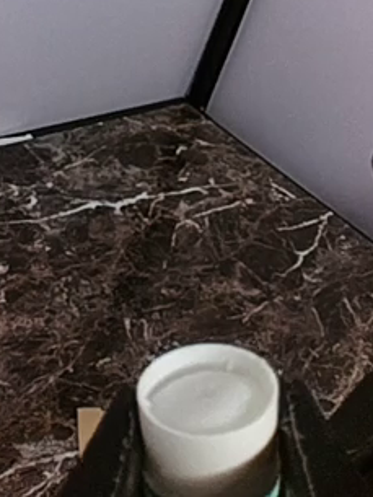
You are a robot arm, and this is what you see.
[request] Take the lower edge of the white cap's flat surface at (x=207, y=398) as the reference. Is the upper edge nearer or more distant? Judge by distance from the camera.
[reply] More distant.
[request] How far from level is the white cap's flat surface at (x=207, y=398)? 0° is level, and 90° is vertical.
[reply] 19 degrees.
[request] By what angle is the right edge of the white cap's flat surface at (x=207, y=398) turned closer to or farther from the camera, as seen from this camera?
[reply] Farther by 1 degree.
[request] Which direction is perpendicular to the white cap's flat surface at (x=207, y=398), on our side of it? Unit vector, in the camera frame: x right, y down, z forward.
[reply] (0.00, -0.80, -0.60)
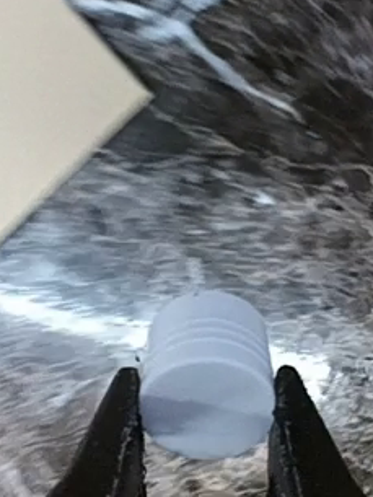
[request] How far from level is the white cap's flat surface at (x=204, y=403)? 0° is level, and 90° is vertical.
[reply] 5 degrees.
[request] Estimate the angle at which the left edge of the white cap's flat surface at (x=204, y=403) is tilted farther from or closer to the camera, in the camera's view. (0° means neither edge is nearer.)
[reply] Farther by 2 degrees.
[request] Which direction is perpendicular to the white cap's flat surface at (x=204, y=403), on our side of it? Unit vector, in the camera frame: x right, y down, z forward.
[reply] (-0.07, 0.34, -0.94)
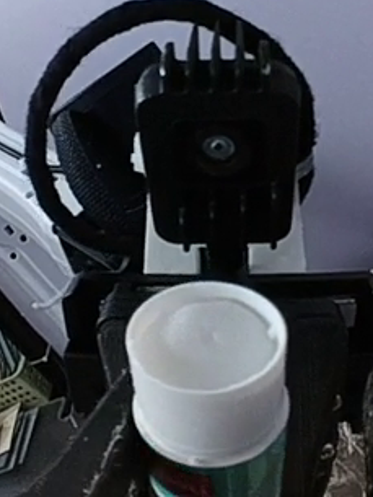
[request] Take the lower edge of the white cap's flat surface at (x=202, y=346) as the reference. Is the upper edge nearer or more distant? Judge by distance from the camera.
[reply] More distant.
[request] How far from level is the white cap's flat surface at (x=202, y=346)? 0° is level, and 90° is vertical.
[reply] 42 degrees.
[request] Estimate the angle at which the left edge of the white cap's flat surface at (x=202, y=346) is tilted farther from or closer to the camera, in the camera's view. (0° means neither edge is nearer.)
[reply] Farther by 3 degrees.
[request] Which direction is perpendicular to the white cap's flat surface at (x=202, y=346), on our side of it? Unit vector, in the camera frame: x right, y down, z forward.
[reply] (-0.07, -0.51, -0.85)
